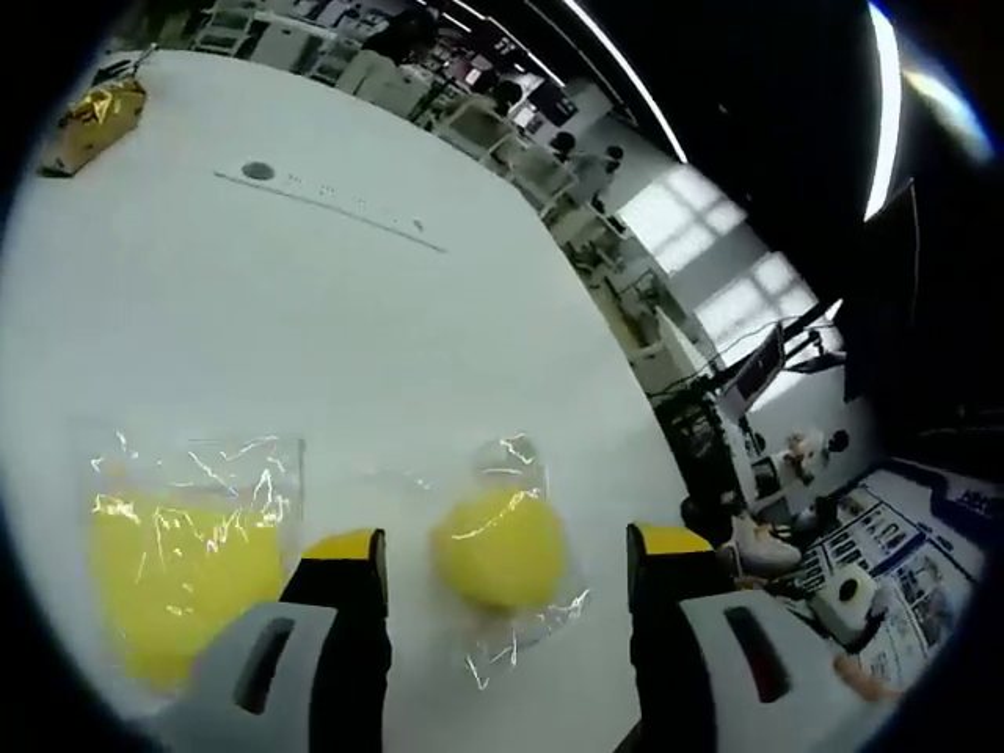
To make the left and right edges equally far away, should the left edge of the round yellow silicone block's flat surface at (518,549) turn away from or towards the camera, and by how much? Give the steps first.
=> Normal (right, down, forward): (0.66, -0.43, -0.61)
Result: turn it away from the camera by 44 degrees
